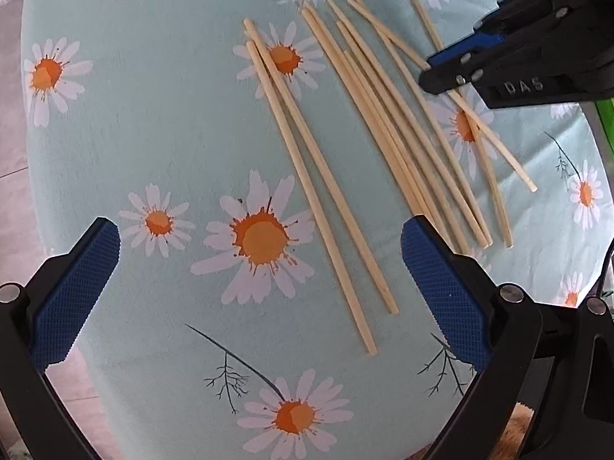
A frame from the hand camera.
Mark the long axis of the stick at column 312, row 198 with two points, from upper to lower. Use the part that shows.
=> column 249, row 40 and column 372, row 355
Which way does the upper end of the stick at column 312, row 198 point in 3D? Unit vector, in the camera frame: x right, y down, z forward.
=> [-0.36, -0.93, -0.05]
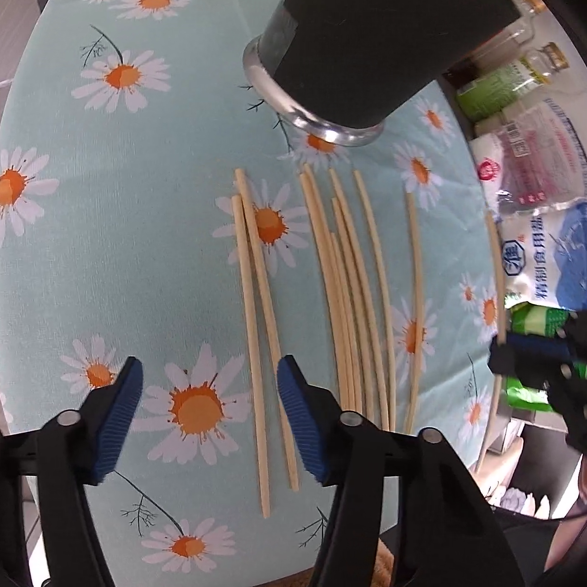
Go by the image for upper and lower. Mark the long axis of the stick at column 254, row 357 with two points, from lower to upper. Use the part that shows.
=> column 265, row 517 and column 236, row 195
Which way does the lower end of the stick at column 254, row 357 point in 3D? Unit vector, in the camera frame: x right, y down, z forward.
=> [0.11, 0.99, 0.01]
